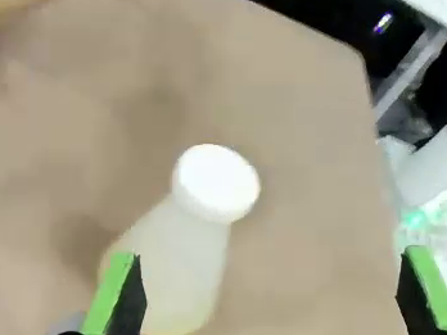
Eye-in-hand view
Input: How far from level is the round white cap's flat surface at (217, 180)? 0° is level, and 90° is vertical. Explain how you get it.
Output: Normal (right, down, forward): x=0.32, y=-0.66, z=-0.68
Up: x=0.35, y=-0.62, z=-0.71
Result: 4 deg
